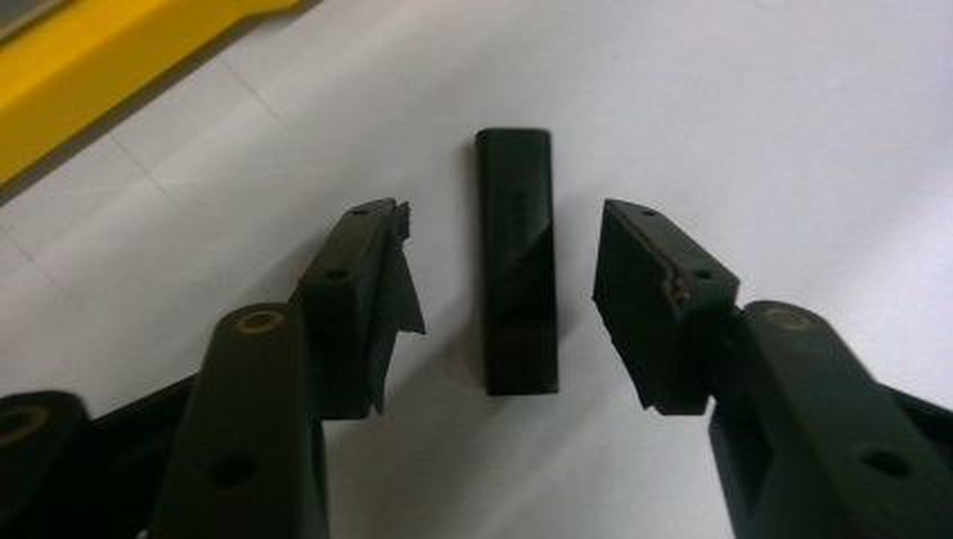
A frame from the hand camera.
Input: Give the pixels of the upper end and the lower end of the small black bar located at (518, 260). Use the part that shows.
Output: (511, 127) and (524, 393)
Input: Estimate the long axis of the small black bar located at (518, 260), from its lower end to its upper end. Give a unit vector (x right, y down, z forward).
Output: [-0.04, -0.99, 0.09]
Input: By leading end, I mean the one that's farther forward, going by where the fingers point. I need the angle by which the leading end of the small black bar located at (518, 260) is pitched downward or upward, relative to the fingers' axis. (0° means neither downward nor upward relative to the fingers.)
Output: Up by 67 degrees
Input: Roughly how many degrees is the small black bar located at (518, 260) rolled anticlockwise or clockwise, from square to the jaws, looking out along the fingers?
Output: Anticlockwise by 2 degrees
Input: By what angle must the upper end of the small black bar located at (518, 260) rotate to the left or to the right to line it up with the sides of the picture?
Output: Turn it right by 3 degrees
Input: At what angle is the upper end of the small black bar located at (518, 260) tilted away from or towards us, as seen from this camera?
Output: Away by 7 degrees
